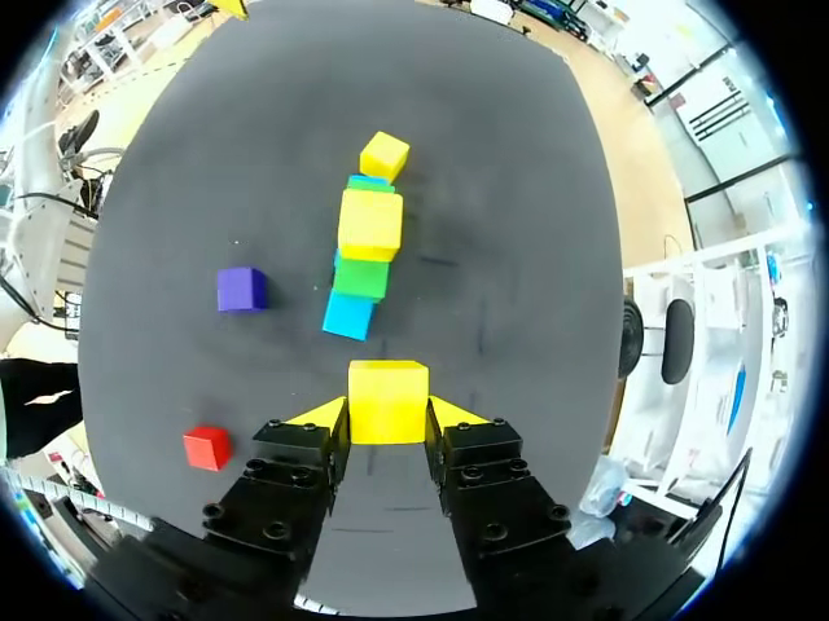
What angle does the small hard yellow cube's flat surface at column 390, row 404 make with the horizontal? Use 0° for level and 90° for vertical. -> 10 deg.
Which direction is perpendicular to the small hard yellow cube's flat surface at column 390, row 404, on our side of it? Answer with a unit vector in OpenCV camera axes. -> x=0.17, y=-0.22, z=-0.96
